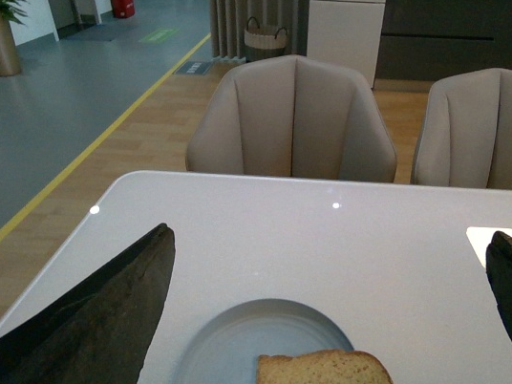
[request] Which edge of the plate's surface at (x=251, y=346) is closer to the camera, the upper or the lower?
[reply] the lower edge
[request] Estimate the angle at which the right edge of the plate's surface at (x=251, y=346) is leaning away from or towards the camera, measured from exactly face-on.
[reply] towards the camera by 4 deg
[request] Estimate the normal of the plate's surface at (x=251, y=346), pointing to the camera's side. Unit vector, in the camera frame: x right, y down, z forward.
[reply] [-0.05, -0.81, -0.58]
